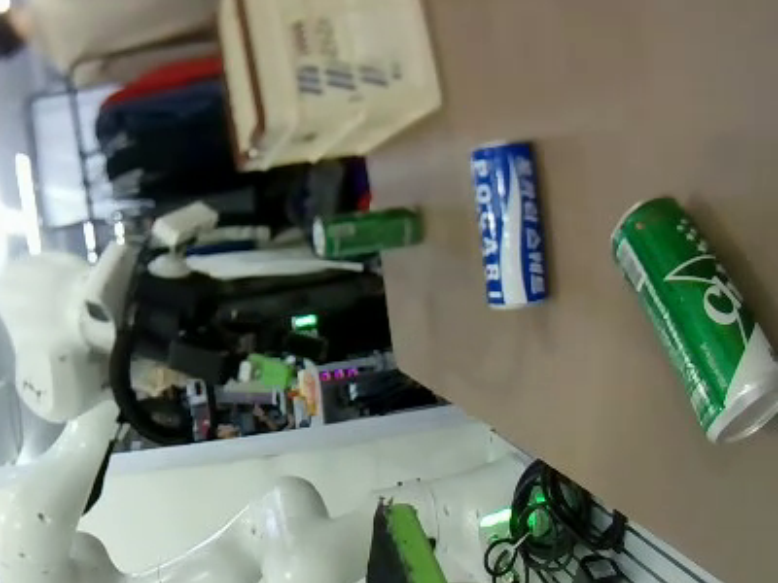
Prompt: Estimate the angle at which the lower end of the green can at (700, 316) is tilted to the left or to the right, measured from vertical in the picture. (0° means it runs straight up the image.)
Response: 27 deg right

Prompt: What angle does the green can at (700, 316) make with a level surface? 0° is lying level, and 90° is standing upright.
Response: 3 deg

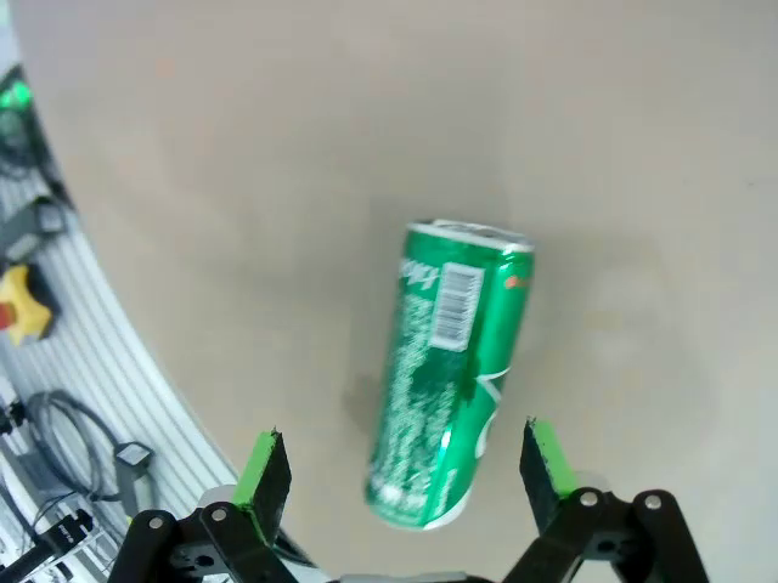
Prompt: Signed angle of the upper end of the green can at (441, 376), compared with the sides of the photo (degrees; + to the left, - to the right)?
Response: -11

